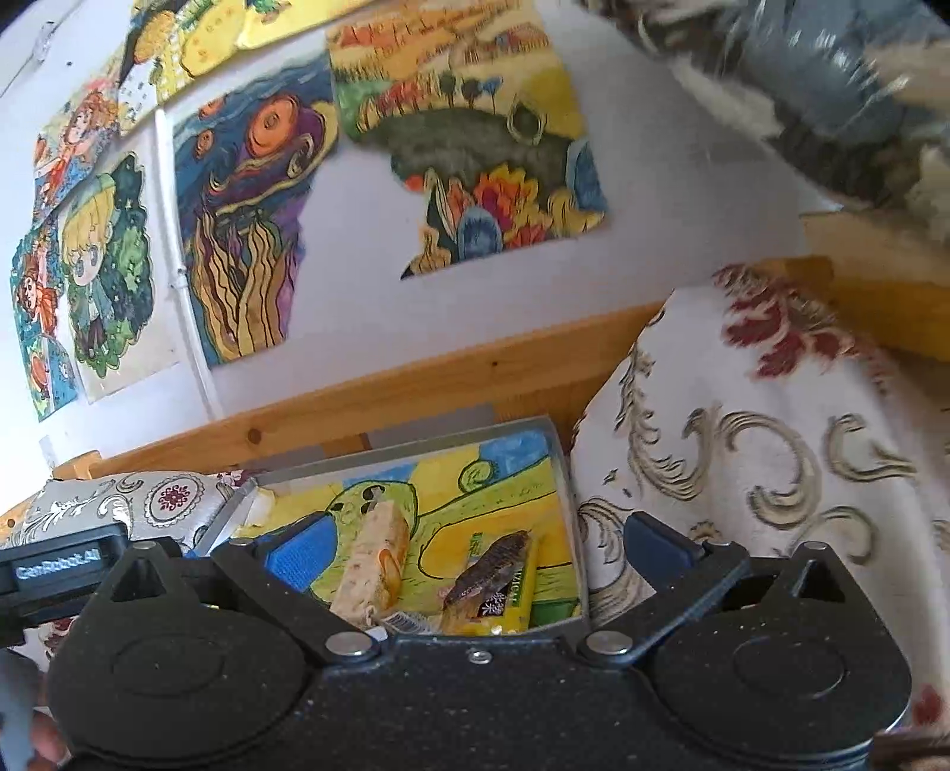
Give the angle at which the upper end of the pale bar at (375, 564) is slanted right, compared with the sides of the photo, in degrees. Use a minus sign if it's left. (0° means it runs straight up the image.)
15
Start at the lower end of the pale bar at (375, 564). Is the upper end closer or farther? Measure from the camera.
Farther.
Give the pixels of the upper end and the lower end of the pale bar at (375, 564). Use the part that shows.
(393, 500) and (359, 628)
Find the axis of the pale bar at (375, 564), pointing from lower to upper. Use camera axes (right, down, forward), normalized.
[0.01, -0.35, 0.94]
